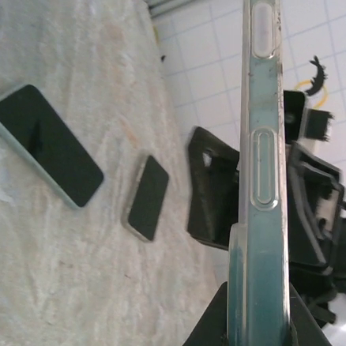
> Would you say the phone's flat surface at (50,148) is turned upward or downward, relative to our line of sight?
upward
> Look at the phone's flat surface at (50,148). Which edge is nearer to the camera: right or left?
the left edge
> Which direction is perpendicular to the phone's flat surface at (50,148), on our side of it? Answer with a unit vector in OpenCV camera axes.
x=0.84, y=-0.20, z=-0.50
